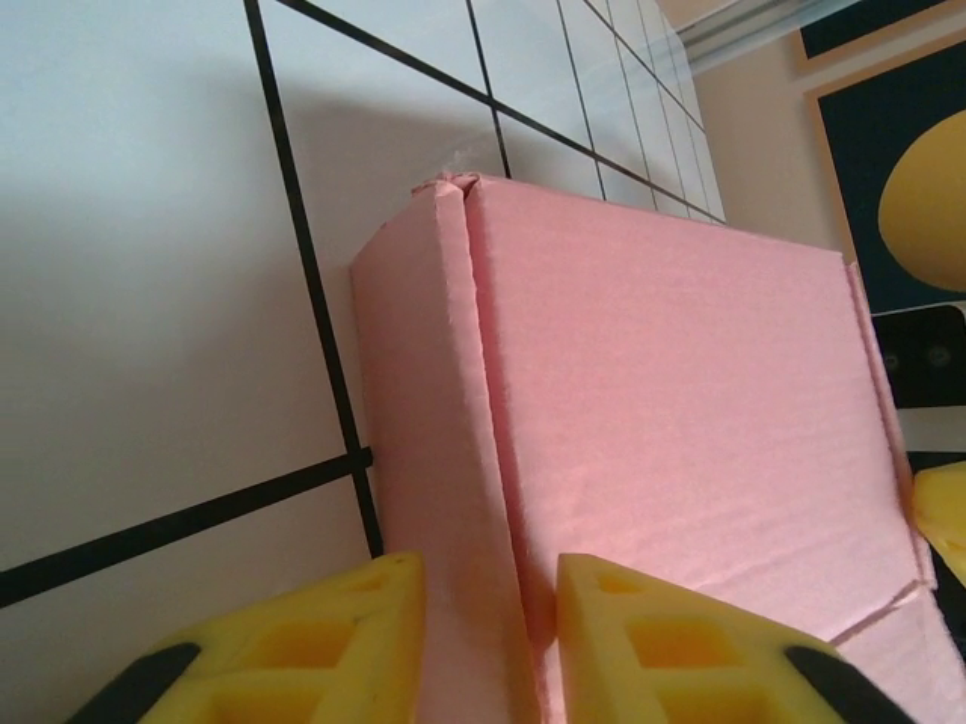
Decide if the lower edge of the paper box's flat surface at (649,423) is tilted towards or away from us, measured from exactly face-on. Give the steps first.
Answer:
Normal (right, down, forward): [0.58, -0.21, -0.79]
Result: towards
